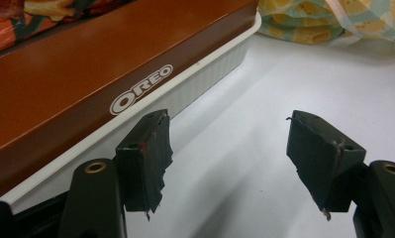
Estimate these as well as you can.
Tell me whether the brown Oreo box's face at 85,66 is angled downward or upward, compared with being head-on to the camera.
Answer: Upward
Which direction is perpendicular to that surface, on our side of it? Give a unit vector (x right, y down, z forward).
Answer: [0.06, -0.53, -0.84]
